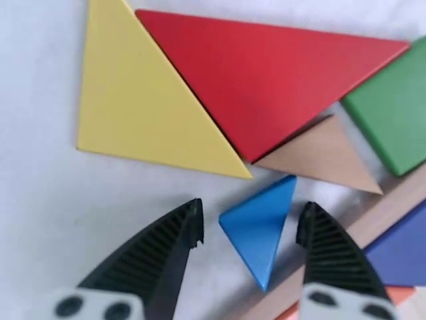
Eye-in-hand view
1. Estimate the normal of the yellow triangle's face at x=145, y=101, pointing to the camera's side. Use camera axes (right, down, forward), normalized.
x=-0.09, y=0.22, z=-0.97
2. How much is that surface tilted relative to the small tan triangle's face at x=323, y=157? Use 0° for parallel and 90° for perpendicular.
1°
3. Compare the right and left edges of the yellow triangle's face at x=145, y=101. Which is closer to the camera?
right
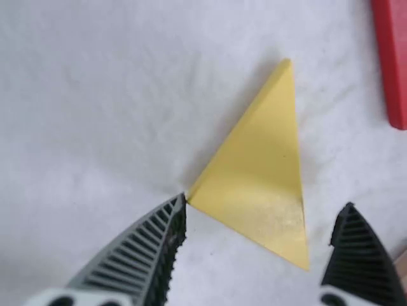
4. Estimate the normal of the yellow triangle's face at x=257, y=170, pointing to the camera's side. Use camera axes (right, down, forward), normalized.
x=0.06, y=0.27, z=-0.96
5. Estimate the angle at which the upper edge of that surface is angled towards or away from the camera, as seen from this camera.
20° towards
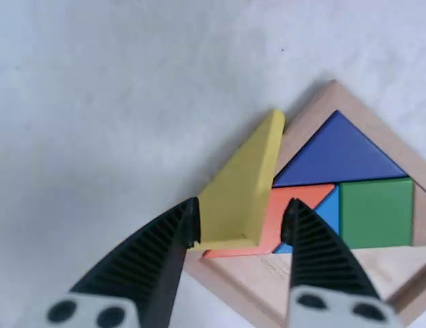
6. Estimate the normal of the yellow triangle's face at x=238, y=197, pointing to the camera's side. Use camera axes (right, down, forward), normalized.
x=-0.73, y=-0.54, z=-0.42
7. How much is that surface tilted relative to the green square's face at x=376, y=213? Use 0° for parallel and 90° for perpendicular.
74°
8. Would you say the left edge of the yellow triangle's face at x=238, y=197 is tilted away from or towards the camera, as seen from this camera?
away
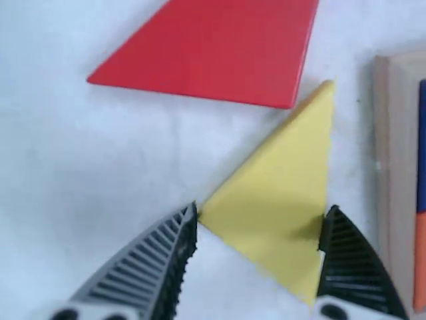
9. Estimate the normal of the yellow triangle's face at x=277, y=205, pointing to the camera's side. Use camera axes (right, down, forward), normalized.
x=-0.02, y=0.35, z=-0.94
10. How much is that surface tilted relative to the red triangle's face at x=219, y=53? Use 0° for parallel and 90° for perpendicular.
8°
